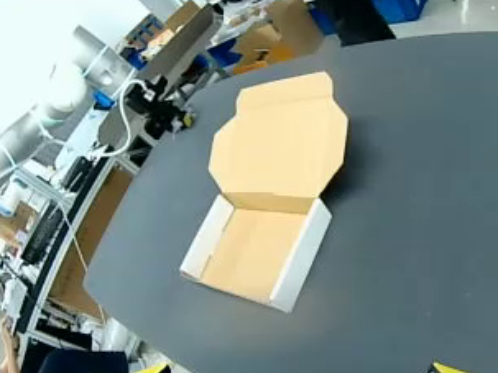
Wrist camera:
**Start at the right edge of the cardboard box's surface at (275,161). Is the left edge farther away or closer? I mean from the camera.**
farther away

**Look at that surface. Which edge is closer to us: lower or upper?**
lower

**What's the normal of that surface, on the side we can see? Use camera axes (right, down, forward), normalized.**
(-0.71, -0.22, -0.67)

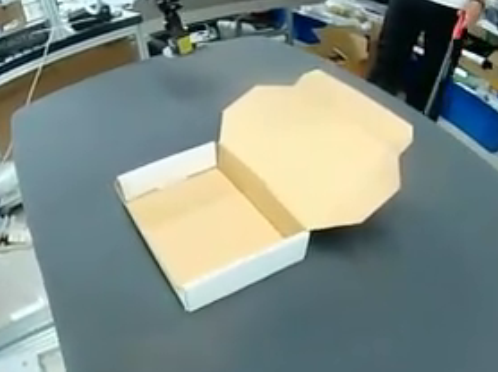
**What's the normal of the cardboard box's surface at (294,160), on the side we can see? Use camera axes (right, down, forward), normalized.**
(-0.32, -0.58, -0.75)

